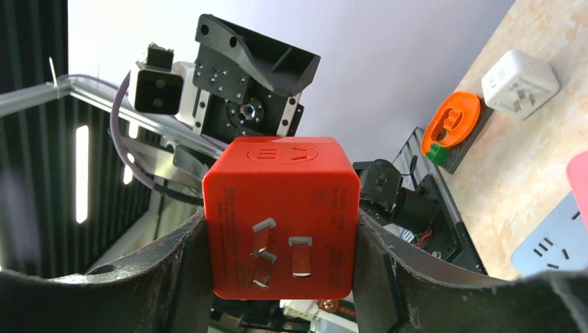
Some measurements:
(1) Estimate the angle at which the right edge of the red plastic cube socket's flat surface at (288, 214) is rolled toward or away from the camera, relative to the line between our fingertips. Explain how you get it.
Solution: Normal (right, down, forward): x=0.03, y=0.28, z=-0.96
Line between the fingertips: x=1.00, y=0.01, z=0.01
Result: away by 1 degree
